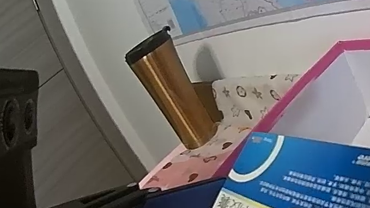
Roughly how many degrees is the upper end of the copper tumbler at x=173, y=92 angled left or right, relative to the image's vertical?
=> 30° left
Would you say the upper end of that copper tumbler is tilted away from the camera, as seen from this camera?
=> no
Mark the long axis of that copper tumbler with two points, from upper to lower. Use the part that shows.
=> x=145, y=39 and x=204, y=143
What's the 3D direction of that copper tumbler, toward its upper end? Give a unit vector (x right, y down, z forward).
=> (-0.50, -0.80, -0.32)
